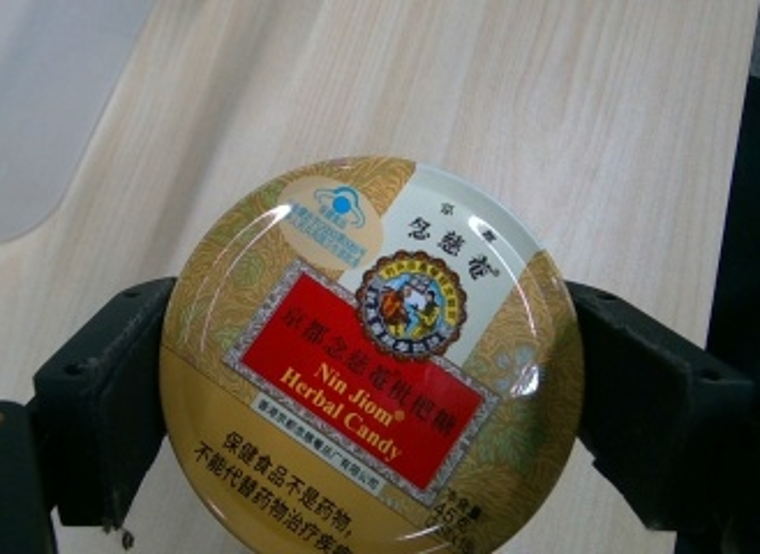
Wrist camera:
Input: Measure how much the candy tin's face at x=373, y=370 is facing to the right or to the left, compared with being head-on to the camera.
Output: 6° right
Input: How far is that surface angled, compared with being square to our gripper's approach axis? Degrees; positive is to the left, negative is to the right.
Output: 0
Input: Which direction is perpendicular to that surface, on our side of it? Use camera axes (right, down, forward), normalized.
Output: x=0.12, y=-0.09, z=-0.99
